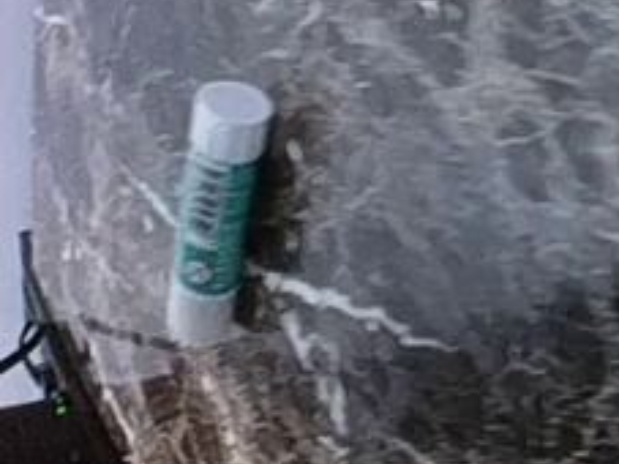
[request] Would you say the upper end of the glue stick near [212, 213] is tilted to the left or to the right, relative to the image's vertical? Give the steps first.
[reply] Ends: upper [235, 81]; lower [197, 345]
Result: right
